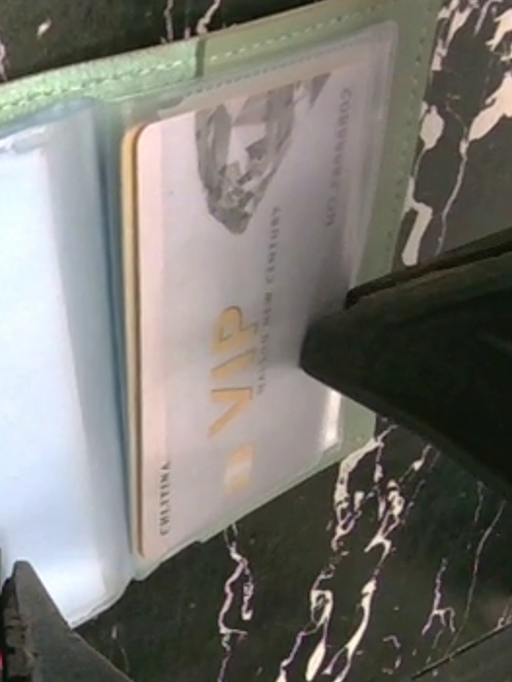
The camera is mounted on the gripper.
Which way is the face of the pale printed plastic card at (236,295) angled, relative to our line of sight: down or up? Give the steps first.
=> Normal (right, down, forward): [0.73, 0.31, -0.61]
Result: Down.
